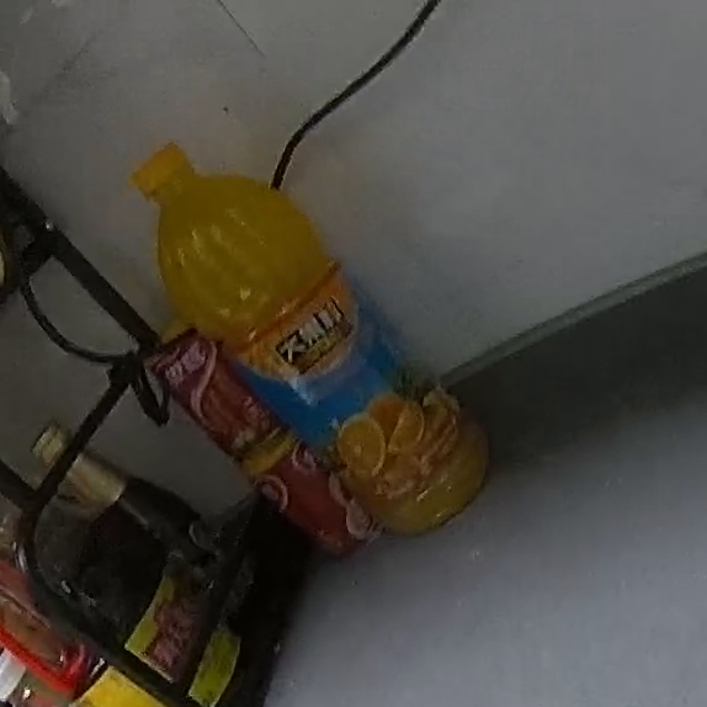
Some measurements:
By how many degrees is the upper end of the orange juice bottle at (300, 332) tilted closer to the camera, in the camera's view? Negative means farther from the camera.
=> 7
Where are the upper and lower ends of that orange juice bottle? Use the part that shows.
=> (152, 156) and (457, 512)
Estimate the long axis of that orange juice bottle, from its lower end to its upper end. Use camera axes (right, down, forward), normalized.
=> x=-0.64, y=-0.75, z=-0.18
